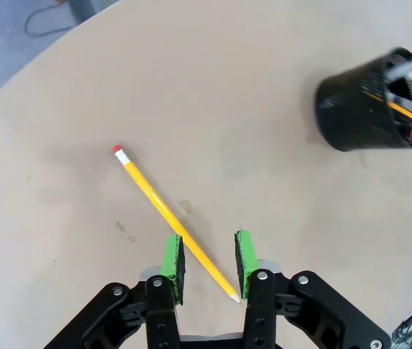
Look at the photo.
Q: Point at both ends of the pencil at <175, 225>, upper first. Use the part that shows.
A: <115, 146> and <240, 301>
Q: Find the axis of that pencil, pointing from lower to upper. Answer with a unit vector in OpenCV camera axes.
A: (-0.58, -0.80, -0.17)
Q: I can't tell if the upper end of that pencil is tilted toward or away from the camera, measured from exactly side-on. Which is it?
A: Toward
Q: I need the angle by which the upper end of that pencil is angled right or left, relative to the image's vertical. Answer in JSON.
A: {"direction": "left", "degrees": 39}
